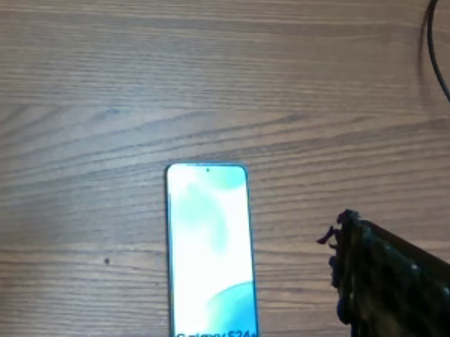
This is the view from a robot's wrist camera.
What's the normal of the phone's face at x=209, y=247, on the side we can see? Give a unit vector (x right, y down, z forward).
x=0.33, y=-0.05, z=-0.94
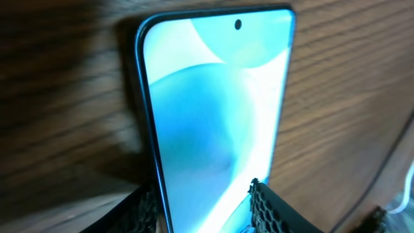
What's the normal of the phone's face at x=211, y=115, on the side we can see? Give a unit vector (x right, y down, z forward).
x=0.50, y=0.40, z=-0.77
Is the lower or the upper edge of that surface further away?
lower
